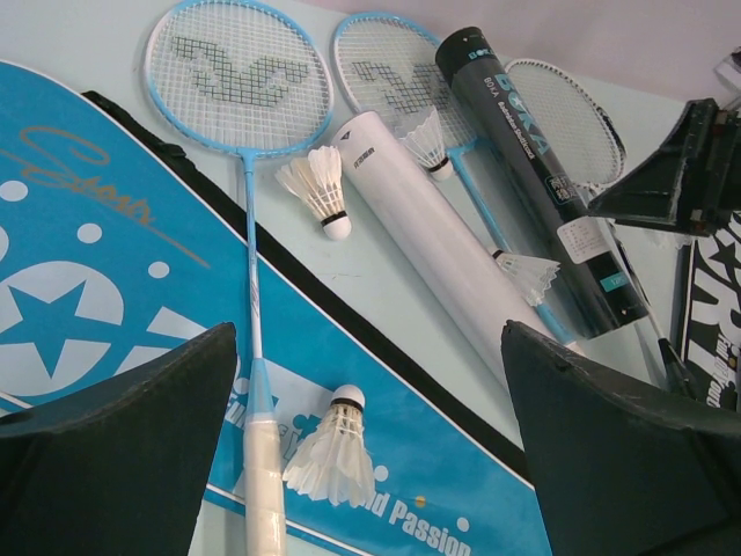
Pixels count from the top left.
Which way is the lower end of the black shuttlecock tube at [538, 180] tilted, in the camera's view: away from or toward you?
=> toward
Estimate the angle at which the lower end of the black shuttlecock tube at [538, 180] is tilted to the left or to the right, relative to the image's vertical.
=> right by 29 degrees
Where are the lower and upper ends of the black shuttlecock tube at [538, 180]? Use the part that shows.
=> [620, 327] and [454, 32]
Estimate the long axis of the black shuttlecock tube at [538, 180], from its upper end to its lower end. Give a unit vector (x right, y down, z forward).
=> [0.37, 0.89, -0.26]
